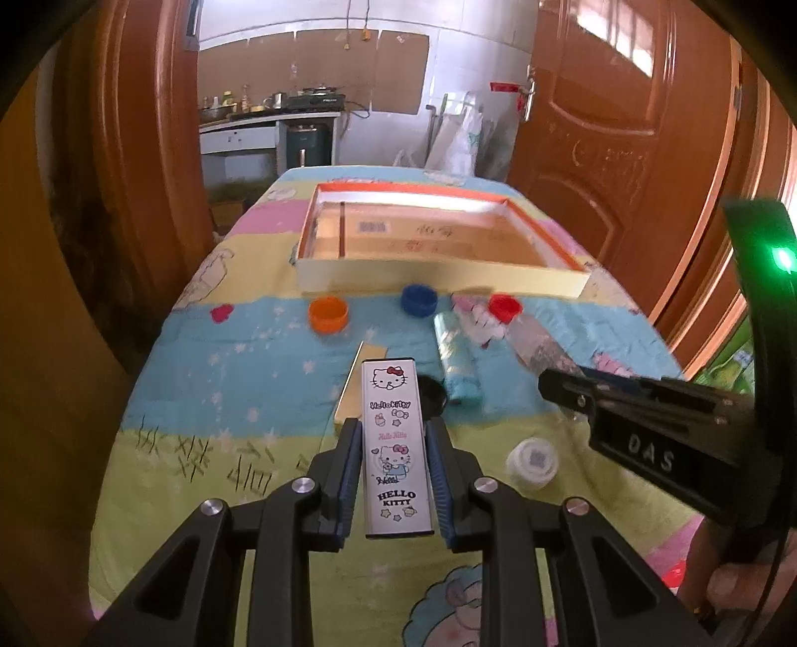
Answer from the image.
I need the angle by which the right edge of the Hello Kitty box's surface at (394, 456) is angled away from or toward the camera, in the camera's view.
1° toward
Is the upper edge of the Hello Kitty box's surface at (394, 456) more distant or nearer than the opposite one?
More distant
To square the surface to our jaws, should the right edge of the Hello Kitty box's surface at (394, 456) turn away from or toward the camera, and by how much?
Turn it 2° away from the camera
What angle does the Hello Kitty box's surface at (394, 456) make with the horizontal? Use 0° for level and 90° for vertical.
11°
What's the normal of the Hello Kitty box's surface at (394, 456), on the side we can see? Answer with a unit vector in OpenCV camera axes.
x=-0.01, y=-0.63, z=-0.78
